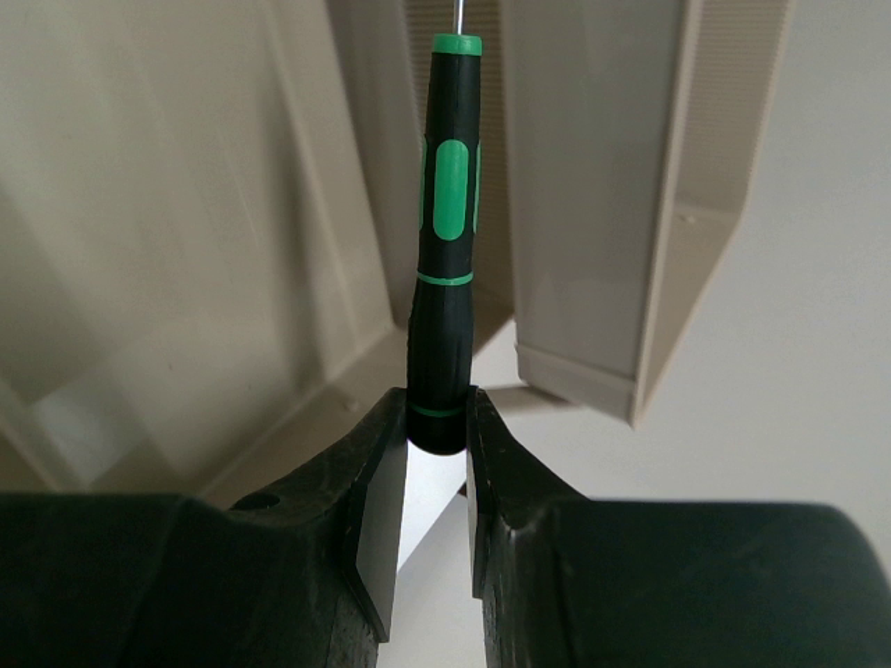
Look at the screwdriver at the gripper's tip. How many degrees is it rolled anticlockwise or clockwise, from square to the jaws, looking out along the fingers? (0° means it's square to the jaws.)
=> 4 degrees clockwise.
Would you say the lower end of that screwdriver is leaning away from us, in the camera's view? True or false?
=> True.
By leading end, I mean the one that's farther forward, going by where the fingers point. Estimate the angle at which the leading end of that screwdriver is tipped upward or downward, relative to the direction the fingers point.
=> 60 degrees up.
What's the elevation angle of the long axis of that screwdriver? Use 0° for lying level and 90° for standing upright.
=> 2 degrees.
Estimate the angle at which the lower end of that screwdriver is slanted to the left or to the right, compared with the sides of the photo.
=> 3 degrees left.
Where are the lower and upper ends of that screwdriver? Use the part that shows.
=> (434, 454) and (460, 0)
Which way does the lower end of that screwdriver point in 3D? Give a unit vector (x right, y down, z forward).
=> (-0.06, 0.94, 0.34)
